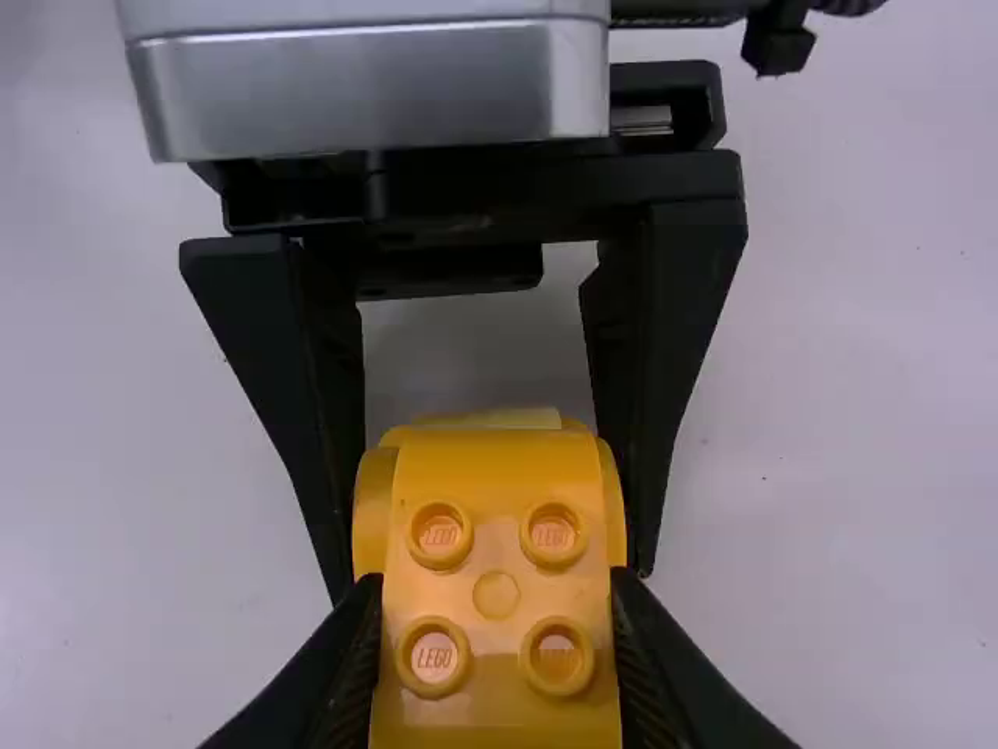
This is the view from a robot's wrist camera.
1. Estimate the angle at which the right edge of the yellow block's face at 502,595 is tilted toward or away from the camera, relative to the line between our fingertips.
2° away from the camera
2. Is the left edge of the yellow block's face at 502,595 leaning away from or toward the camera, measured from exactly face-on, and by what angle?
2° toward the camera
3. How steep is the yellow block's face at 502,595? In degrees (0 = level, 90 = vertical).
7°
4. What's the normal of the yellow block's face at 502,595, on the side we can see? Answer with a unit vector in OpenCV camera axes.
[0.02, -0.45, -0.89]
